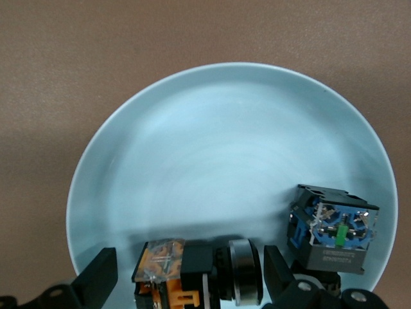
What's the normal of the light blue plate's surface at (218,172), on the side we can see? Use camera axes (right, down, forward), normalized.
[0.03, 0.22, -0.97]
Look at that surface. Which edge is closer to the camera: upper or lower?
upper
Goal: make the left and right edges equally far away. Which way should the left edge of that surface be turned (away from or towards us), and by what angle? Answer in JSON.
{"turn": "away", "degrees": 5}
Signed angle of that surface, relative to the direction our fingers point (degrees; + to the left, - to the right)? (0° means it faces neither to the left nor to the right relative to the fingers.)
-2
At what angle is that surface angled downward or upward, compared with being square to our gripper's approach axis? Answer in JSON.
{"direction": "down", "degrees": 8}
